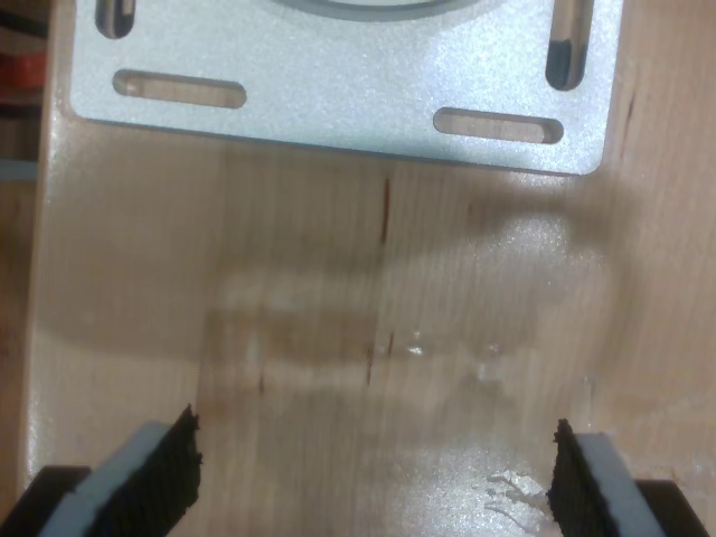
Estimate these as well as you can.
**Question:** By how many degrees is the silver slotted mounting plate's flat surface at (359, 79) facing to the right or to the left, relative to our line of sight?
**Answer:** To the left by 1 deg

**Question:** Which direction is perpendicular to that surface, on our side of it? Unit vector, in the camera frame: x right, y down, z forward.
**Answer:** (-0.01, 0.12, -0.99)

